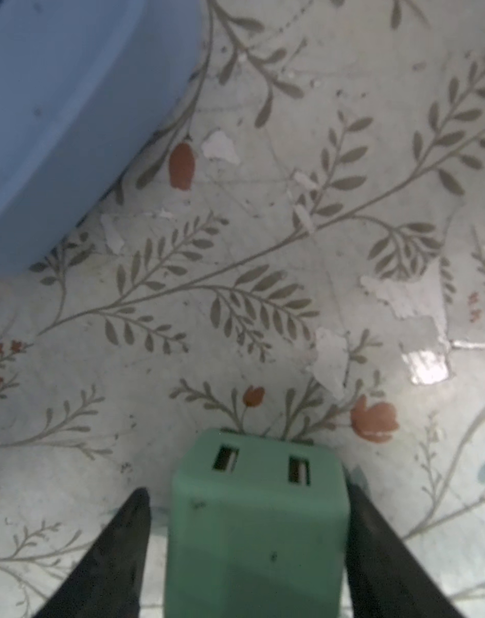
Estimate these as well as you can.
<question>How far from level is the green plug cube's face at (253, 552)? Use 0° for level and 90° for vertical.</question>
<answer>7°</answer>
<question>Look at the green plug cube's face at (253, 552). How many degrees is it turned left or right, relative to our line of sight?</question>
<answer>left by 6°</answer>
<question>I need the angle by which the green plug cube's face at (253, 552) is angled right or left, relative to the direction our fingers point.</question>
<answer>left by 7°</answer>
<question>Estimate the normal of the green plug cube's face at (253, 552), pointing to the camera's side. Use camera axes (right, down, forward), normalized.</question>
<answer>(-0.11, 0.07, -0.99)</answer>
